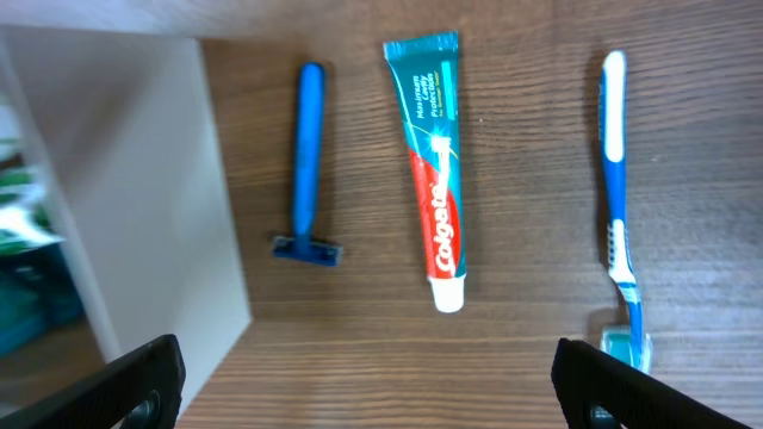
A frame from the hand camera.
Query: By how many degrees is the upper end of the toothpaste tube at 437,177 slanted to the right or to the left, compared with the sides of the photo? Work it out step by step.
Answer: Ends: upper 422,36; lower 451,311
Result: left by 6°
